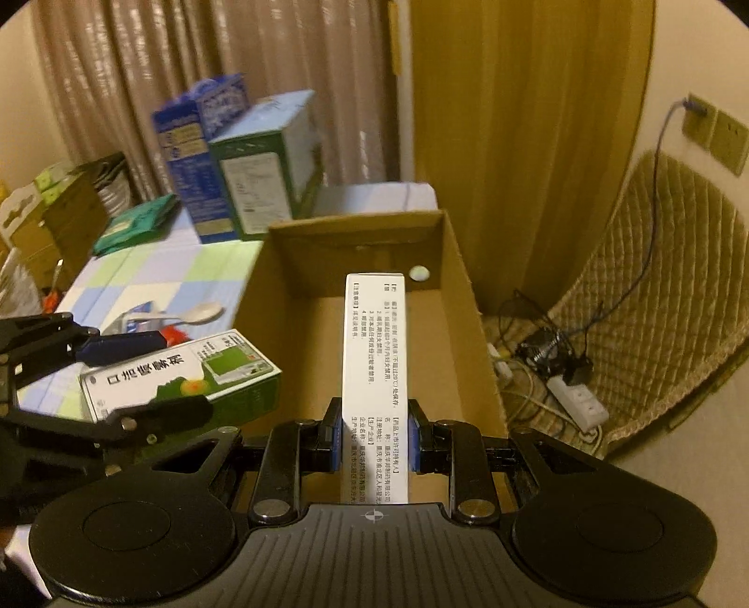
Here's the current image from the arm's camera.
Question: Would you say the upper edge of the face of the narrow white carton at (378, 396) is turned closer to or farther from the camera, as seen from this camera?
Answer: farther from the camera

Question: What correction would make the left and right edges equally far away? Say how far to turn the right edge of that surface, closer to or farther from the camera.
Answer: turn it closer to the camera by 3°

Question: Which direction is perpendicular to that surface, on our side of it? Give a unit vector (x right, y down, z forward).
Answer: x=0.04, y=-0.41, z=-0.91

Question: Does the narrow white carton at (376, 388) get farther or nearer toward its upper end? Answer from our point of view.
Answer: farther

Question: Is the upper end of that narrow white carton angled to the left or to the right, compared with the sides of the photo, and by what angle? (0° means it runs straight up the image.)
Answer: 0°

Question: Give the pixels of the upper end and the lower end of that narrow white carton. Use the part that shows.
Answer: (375, 273) and (376, 503)

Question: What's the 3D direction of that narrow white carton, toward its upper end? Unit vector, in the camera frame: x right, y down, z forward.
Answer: x=0.00, y=-0.91, z=0.42

